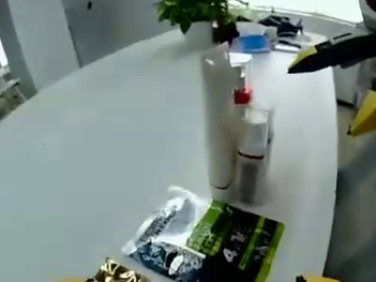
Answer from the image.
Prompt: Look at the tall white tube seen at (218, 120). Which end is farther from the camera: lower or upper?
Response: the lower end

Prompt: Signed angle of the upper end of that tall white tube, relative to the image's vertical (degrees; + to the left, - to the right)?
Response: 3

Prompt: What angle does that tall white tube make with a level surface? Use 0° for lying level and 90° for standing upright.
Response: 89°

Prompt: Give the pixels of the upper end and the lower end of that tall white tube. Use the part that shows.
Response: (213, 45) and (222, 197)

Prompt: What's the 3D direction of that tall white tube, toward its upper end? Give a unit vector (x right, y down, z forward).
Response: [-0.13, -0.81, -0.57]

